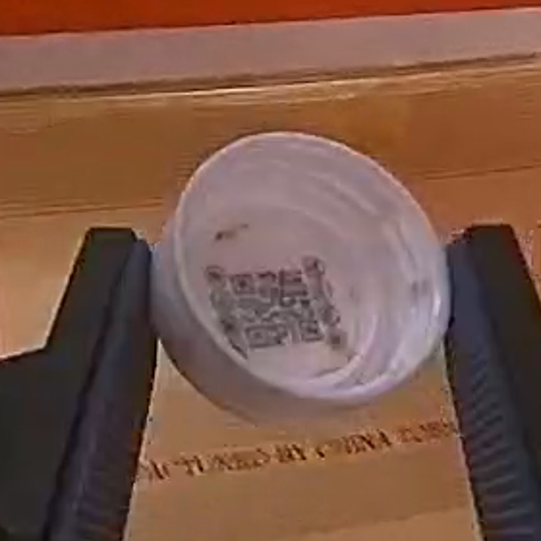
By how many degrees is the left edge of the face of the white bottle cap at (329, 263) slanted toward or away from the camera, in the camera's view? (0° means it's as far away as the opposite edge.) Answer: Toward the camera by 13 deg
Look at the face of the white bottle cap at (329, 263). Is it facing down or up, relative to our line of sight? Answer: Up
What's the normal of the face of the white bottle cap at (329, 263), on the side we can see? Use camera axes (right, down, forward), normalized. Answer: x=0.17, y=-0.38, z=-0.91
